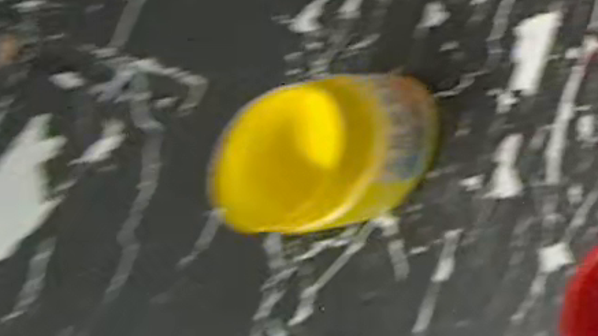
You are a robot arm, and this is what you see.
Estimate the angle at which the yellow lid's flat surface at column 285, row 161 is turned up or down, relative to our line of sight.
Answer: down by 2 deg
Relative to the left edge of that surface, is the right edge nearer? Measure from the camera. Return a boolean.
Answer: true
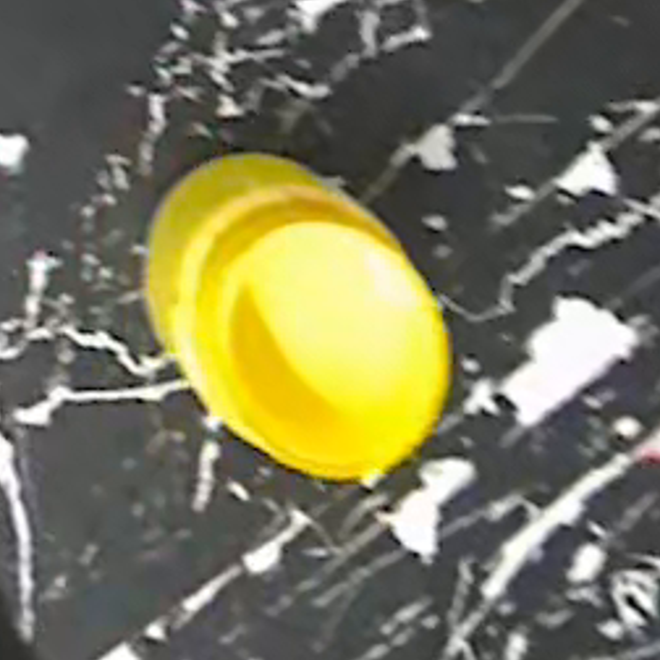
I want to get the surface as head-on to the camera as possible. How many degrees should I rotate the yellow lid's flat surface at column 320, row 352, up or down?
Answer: turn it up by 12 deg
